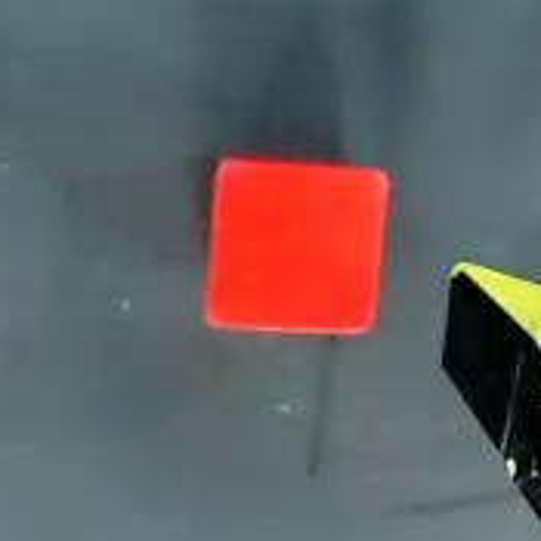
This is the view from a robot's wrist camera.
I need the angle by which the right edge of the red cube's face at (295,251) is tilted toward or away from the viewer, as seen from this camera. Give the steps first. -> Normal (right, down, forward): [0.09, 0.25, -0.96]
Result: away by 8°
